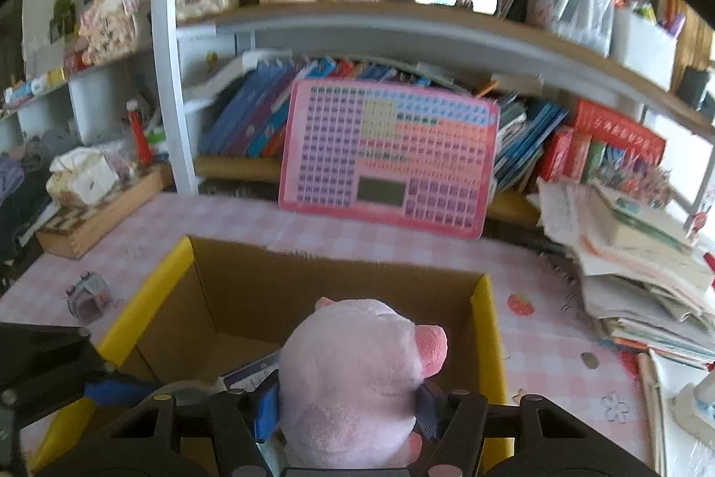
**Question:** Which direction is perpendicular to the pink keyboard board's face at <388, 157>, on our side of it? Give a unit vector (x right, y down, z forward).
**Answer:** [-0.16, 0.14, -0.98]

